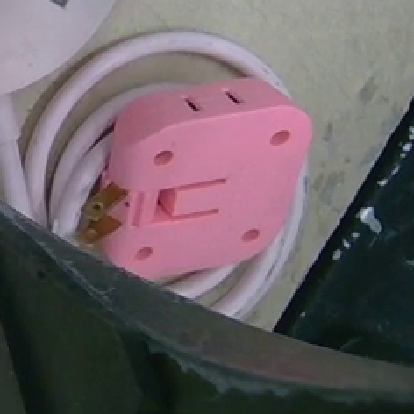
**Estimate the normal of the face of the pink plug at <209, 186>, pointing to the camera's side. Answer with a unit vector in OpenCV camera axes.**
(0.47, 0.63, -0.62)

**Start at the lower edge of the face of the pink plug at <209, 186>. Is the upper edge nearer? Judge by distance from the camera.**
yes

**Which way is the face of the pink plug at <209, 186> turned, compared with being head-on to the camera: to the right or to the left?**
right

